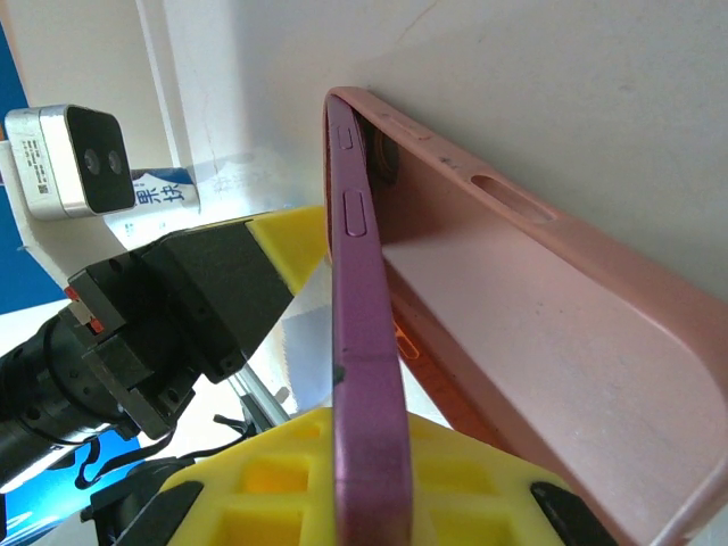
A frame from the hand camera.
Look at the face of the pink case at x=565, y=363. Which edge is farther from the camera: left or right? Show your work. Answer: Normal (right, down, forward): [-0.87, 0.25, -0.44]
Result: the left edge
